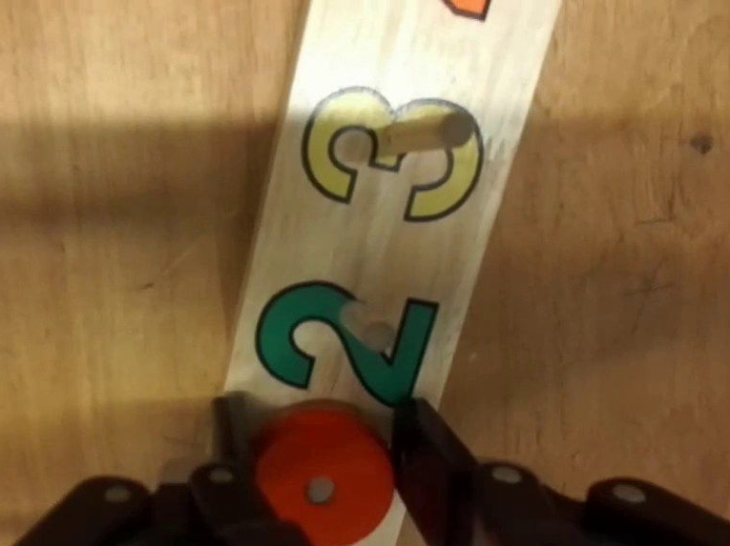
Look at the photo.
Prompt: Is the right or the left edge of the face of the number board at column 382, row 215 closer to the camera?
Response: the left edge

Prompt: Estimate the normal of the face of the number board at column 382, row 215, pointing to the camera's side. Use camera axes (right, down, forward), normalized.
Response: [0.26, 0.15, -0.95]

